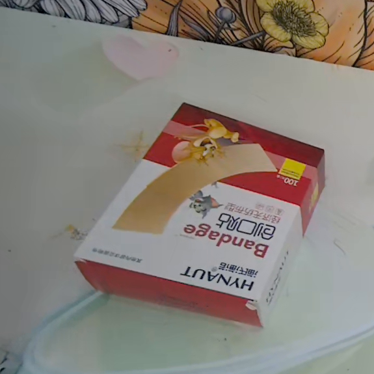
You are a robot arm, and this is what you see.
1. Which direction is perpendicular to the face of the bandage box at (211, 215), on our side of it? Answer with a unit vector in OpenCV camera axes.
(-0.17, -0.58, -0.80)
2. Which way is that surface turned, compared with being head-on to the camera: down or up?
up
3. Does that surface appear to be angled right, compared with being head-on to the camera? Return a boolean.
false
